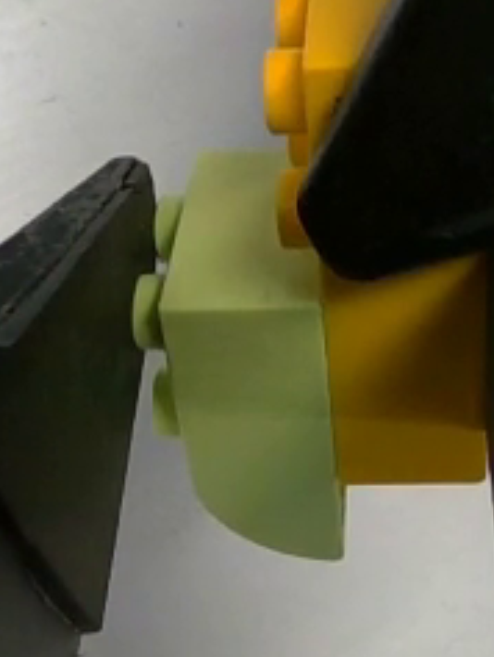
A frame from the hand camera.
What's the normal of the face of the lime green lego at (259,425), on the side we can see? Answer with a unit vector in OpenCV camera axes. x=-0.12, y=0.59, z=-0.80
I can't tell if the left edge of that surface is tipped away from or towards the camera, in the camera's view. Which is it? away
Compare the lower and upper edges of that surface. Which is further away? lower
